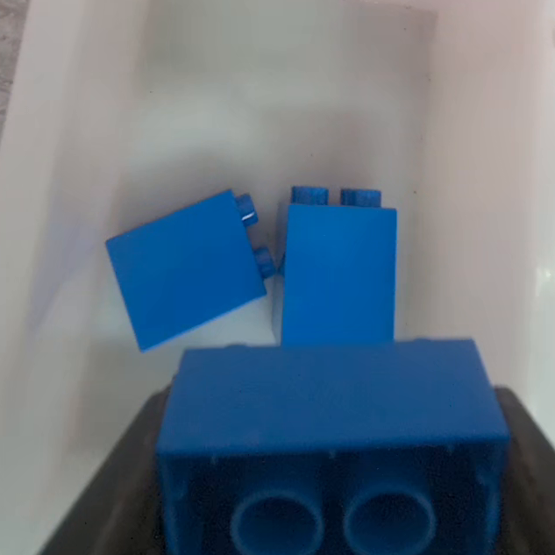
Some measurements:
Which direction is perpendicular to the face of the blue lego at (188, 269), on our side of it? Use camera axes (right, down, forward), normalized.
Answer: x=0.08, y=0.15, z=-0.99
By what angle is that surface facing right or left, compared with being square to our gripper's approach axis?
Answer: 11 degrees right
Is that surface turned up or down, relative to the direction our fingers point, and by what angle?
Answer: 35 degrees up
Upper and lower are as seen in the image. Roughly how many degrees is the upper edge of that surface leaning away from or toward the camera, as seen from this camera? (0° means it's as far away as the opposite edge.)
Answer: 8 degrees toward the camera
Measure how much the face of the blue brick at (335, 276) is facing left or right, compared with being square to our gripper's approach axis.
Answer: 11 degrees right
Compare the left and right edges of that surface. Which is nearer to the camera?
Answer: the left edge
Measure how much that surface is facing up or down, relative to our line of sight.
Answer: 7 degrees down
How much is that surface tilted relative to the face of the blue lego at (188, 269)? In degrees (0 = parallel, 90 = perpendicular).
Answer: 2 degrees
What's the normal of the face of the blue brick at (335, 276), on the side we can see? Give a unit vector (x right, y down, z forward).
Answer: x=0.07, y=0.12, z=-0.99
